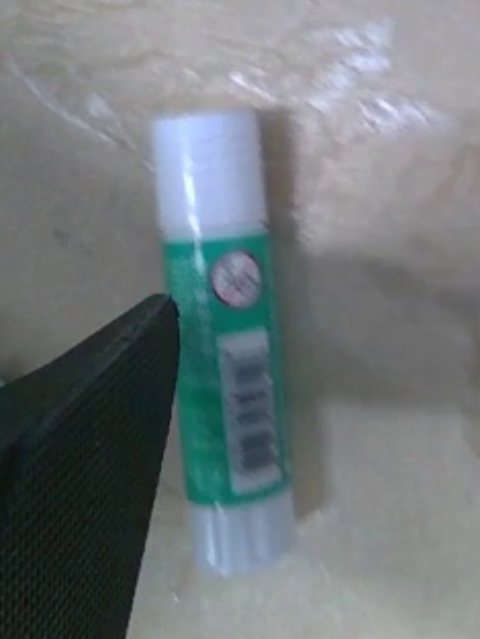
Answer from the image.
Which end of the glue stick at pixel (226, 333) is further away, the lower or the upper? The lower end
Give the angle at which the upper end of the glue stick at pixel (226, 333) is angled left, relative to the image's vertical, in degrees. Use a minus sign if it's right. 6
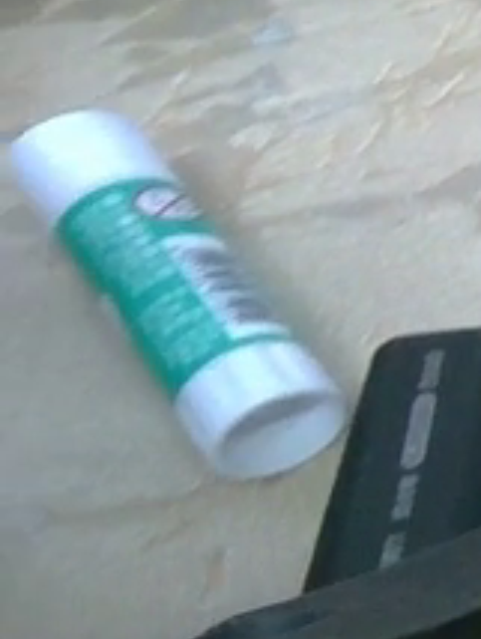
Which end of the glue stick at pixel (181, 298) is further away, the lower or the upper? The upper end
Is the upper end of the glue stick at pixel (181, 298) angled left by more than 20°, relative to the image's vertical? Yes
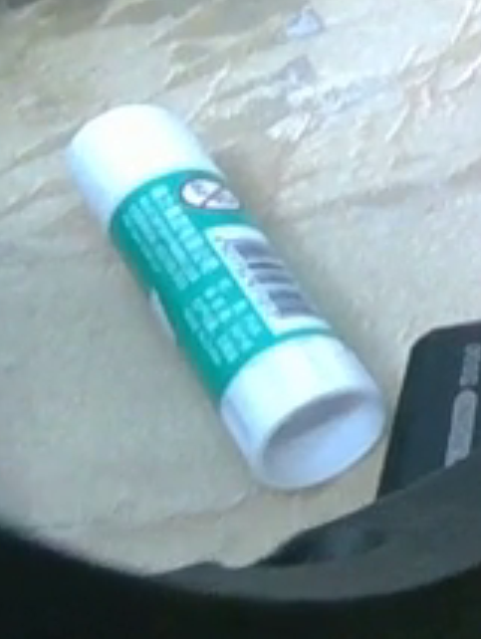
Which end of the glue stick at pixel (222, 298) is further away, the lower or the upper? The upper end
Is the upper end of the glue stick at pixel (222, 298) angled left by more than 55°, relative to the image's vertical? No
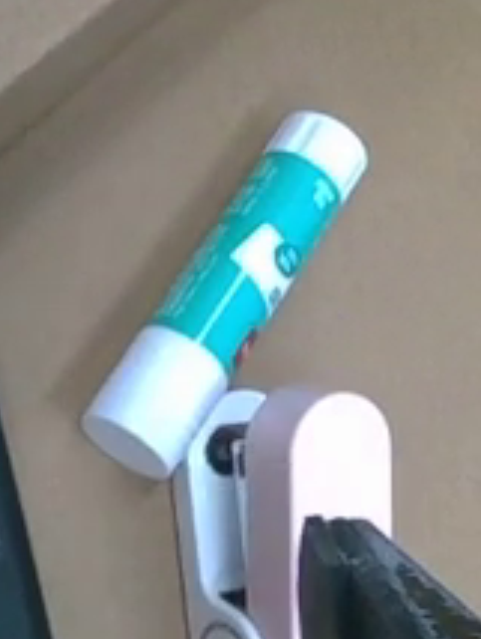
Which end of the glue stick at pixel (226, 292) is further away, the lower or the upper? The upper end
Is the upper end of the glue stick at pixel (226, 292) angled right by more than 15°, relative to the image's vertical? Yes
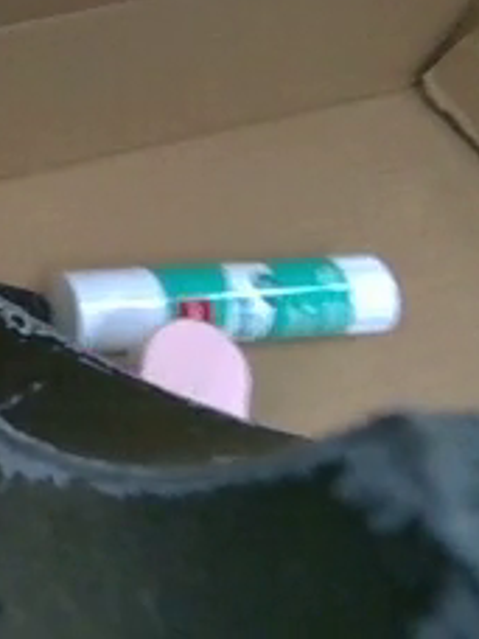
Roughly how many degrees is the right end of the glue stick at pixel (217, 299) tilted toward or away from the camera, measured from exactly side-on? 33° away from the camera
